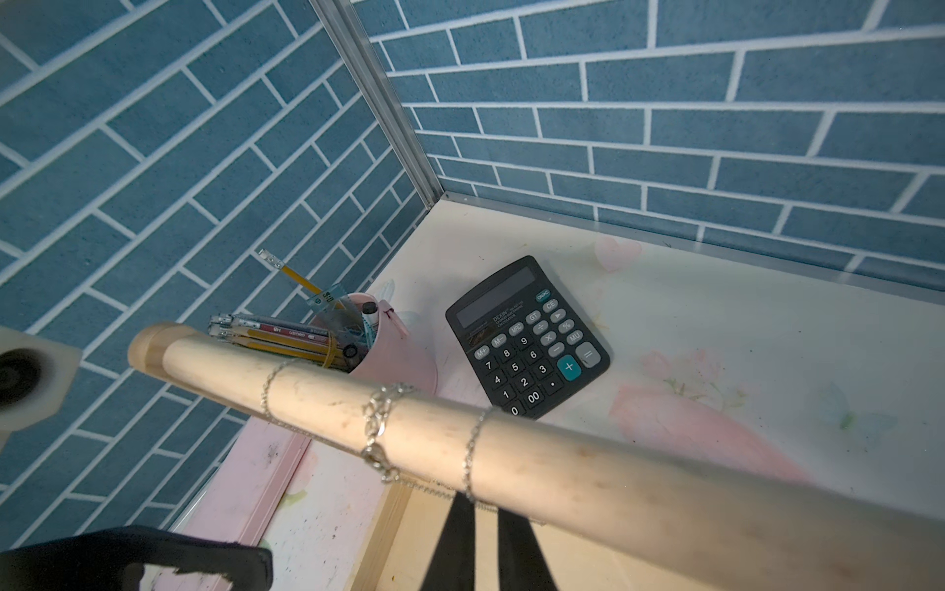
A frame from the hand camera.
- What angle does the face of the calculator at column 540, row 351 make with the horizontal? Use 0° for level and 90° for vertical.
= 9°
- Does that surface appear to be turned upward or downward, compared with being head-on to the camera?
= up
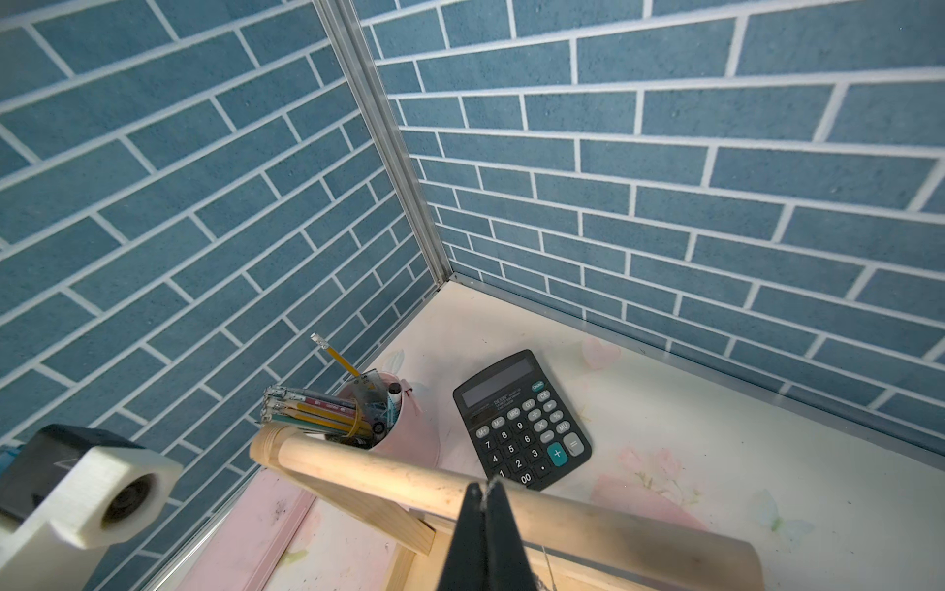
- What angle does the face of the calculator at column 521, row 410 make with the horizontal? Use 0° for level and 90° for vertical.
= 8°
